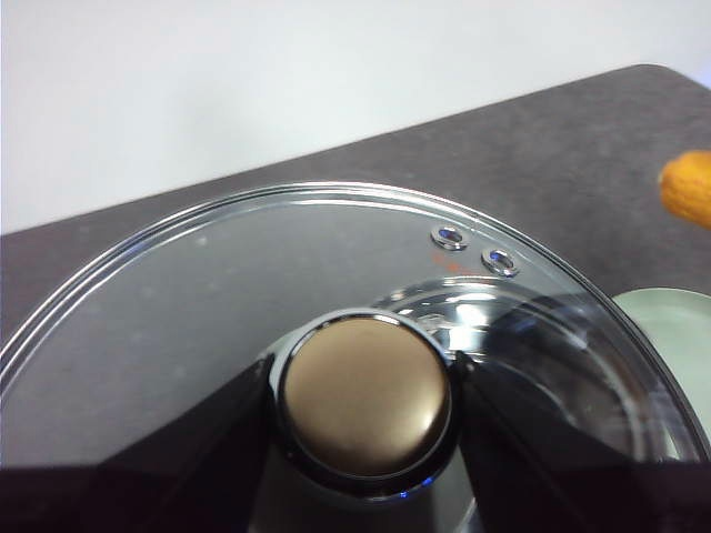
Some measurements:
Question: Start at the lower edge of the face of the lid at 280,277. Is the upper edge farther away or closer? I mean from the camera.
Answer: Farther away.

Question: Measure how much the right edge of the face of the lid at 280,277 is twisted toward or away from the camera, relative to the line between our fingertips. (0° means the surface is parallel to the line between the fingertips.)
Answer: Away by 5°.

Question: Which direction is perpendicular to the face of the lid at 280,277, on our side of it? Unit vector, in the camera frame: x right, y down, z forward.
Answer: x=0.06, y=-0.56, z=-0.82

